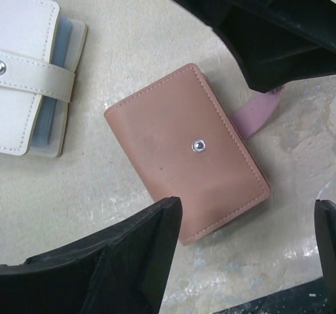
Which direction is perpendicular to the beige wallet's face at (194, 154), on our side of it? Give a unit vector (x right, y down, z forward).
(-0.28, -0.07, -0.96)
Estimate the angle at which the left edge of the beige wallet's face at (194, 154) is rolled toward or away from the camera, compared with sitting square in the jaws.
Toward by 1 degree.
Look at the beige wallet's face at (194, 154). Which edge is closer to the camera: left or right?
Right.
